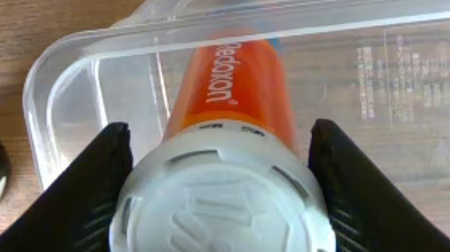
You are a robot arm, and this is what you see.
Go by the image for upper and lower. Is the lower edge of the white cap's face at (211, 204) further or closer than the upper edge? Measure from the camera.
Further.

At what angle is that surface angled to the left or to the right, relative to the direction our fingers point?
Left by 3°.

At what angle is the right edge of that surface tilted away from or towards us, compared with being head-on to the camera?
Towards by 5°.

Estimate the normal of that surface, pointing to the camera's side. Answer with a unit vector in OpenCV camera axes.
(-0.05, 0.25, -0.97)

